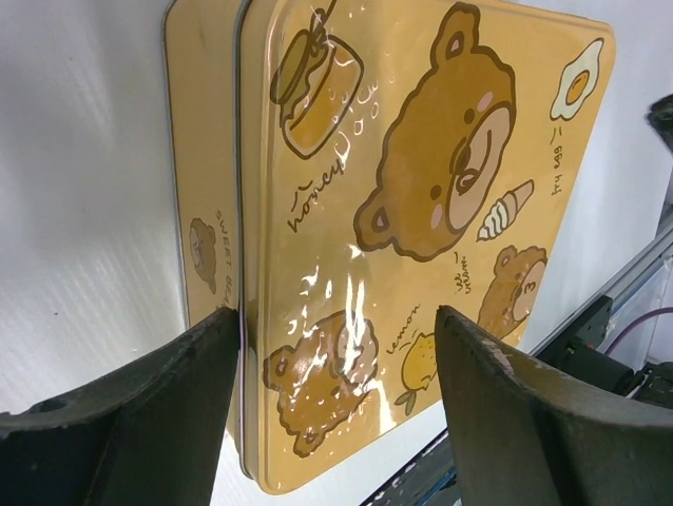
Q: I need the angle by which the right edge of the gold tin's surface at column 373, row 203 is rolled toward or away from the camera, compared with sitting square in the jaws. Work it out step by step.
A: Normal (right, down, forward): x=0.61, y=0.39, z=-0.69
Line between the fingertips: x=1.00, y=-0.01, z=-0.01
Result: away by 38°
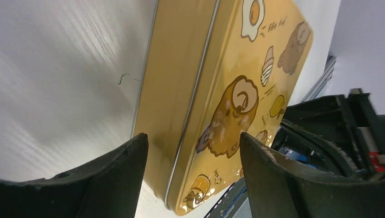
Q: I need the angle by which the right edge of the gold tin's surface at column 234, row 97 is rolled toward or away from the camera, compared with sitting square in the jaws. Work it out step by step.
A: Normal (right, down, forward): x=0.71, y=0.38, z=-0.60
Line between the fingertips: x=1.00, y=-0.01, z=-0.01
Result: away by 45°
